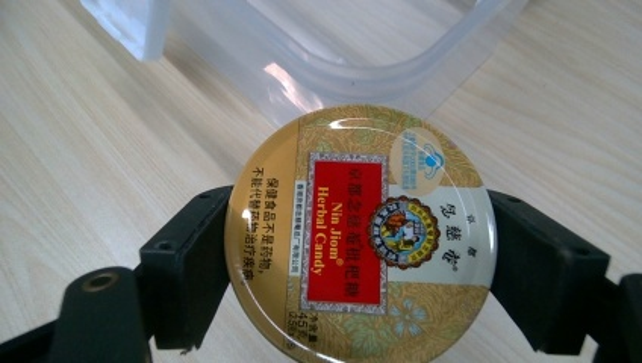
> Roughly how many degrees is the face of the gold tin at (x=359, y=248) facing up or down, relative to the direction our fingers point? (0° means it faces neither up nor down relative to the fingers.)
Up by 31°
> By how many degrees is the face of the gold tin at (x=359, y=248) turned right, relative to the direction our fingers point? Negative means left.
-3
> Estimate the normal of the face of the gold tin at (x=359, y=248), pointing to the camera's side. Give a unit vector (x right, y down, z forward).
(-0.04, -0.23, -0.97)
